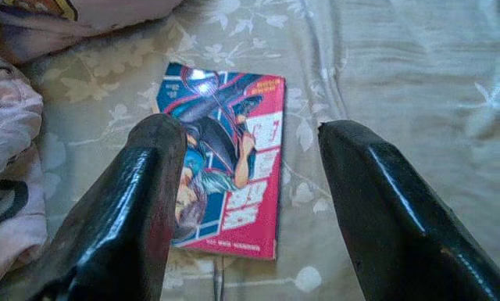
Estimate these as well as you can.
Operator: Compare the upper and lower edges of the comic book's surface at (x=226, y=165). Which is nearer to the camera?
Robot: the lower edge
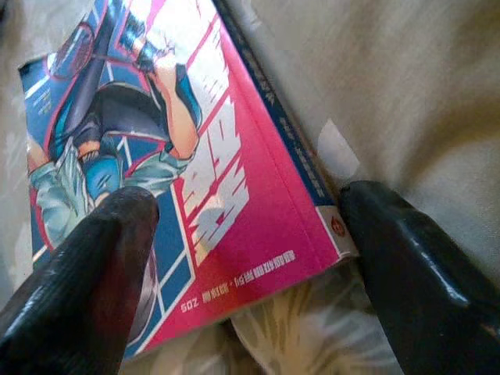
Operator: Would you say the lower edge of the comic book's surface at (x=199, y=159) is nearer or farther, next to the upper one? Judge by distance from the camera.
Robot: nearer
